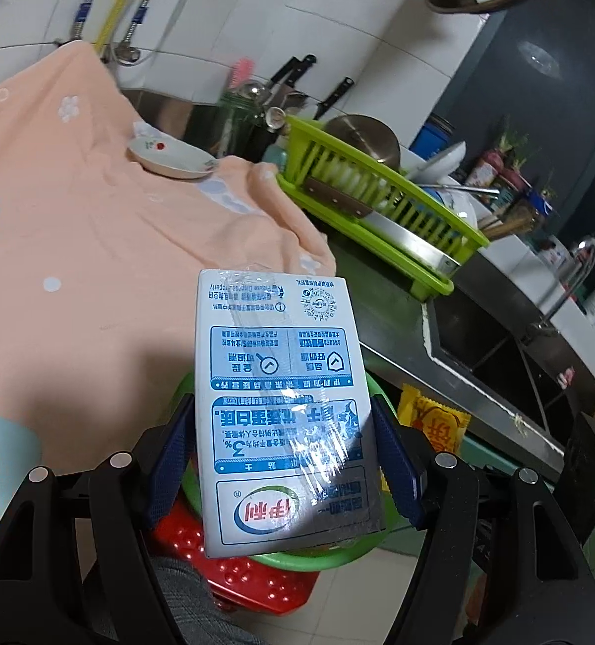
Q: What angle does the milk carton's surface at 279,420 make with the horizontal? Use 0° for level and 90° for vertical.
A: 19 deg
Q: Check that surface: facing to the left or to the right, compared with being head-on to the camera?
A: right
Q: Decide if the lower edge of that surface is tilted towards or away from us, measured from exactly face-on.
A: towards
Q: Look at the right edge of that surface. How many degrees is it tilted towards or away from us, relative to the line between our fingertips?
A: 11 deg away
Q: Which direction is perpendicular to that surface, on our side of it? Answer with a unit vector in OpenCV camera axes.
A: (0.25, -0.49, -0.83)
